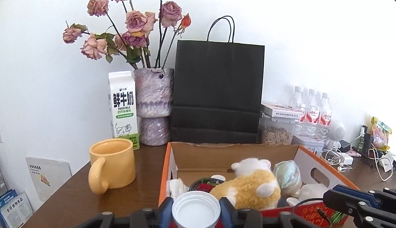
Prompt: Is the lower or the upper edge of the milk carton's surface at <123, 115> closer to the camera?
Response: Upper

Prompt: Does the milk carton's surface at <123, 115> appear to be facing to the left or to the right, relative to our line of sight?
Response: Right

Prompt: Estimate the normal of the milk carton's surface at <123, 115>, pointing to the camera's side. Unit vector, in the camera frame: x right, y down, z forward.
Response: x=0.55, y=0.16, z=-0.82

